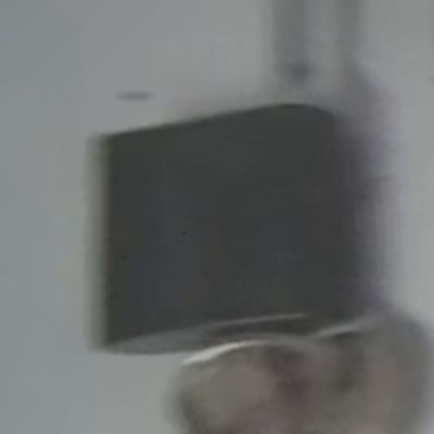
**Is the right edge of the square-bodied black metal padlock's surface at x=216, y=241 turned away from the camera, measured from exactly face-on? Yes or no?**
No

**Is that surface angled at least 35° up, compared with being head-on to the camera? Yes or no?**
No

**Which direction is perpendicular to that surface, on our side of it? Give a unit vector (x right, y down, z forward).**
(-0.66, -0.21, -0.72)

